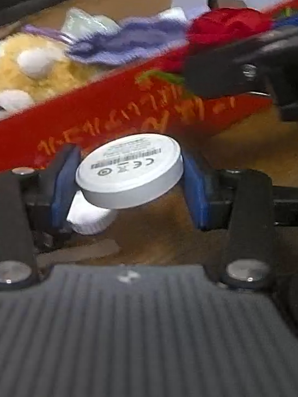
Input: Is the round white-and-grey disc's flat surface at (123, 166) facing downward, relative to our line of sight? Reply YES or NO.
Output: NO
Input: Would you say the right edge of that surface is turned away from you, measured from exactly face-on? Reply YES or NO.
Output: NO
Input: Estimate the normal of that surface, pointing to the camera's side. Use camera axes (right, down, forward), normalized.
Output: x=-0.20, y=-0.76, z=-0.62
